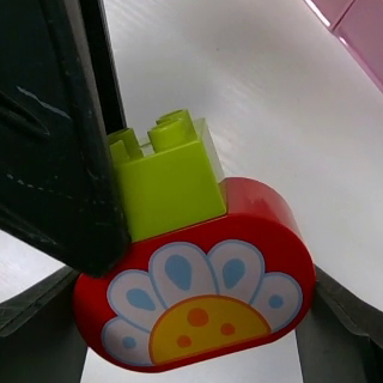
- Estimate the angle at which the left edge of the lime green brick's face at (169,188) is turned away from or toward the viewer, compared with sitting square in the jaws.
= 1° toward.
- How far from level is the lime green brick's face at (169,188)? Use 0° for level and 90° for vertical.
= 14°.
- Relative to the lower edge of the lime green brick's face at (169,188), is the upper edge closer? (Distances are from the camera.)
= Yes.
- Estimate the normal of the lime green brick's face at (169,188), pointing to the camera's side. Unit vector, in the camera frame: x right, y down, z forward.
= [-0.03, 0.25, -0.97]
